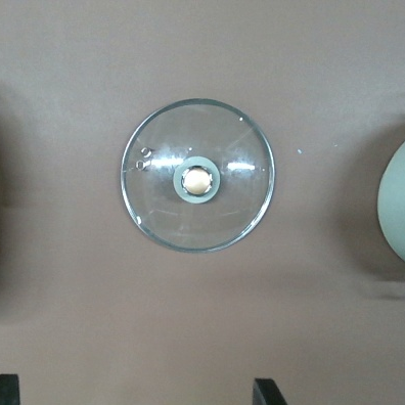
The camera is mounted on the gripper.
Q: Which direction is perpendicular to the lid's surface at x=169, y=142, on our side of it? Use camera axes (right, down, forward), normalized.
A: x=0.06, y=0.12, z=-0.99
